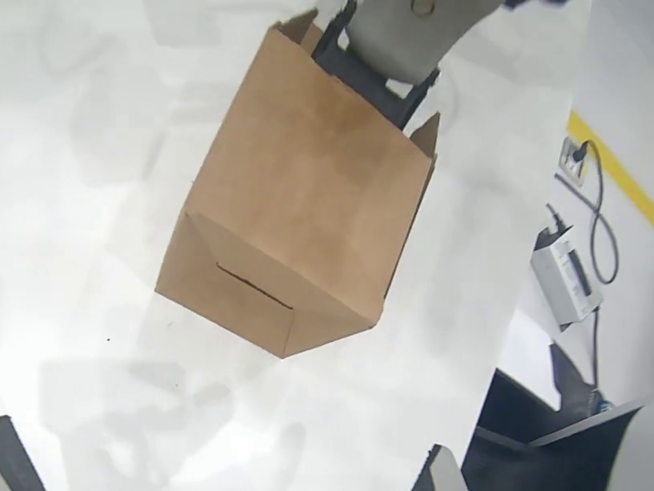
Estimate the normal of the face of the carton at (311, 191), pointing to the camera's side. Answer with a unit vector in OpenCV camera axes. (0.51, -0.37, -0.78)
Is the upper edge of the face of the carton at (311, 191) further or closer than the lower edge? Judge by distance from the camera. further
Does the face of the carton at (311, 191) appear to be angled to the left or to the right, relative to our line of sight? to the right
